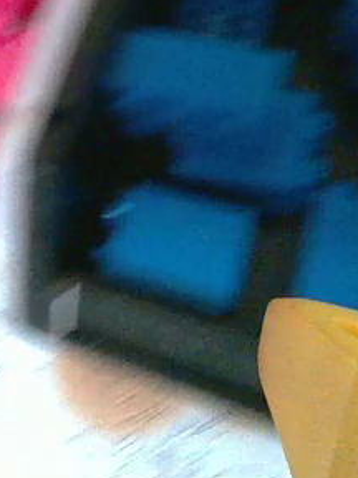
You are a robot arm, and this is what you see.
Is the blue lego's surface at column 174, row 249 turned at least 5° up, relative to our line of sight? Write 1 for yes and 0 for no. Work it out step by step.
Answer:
Normal (right, down, forward): (-0.01, -0.26, -0.97)
Result: 1
